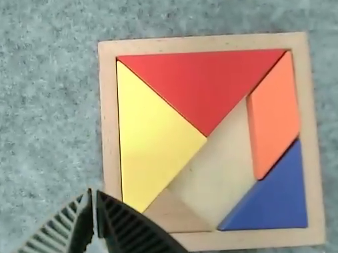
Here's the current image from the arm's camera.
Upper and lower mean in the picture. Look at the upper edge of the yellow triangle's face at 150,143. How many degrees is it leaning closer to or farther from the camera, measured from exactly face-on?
Farther from the camera by 8°
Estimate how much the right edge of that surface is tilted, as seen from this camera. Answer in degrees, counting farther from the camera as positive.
5
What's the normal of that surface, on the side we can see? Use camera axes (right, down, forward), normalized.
[0.14, -0.18, -0.97]
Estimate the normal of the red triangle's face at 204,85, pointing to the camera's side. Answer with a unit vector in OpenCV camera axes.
[0.16, -0.19, -0.97]
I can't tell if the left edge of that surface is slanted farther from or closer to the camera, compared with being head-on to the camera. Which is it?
Closer to the camera
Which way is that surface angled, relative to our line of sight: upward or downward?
Upward
